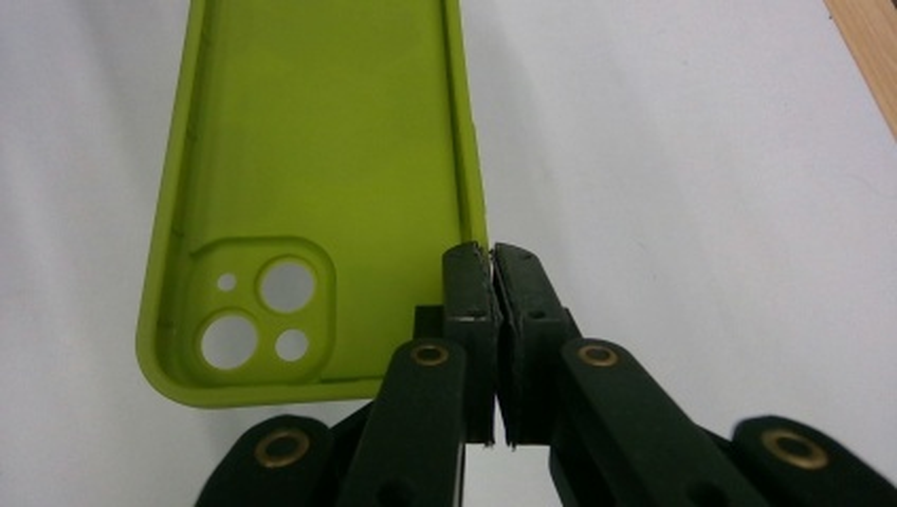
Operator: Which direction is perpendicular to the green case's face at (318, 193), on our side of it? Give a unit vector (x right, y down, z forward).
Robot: [0.13, -0.32, -0.94]
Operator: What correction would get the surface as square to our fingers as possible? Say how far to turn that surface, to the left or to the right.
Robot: turn it 8 degrees to the left
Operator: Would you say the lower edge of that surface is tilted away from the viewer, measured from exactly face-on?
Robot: no
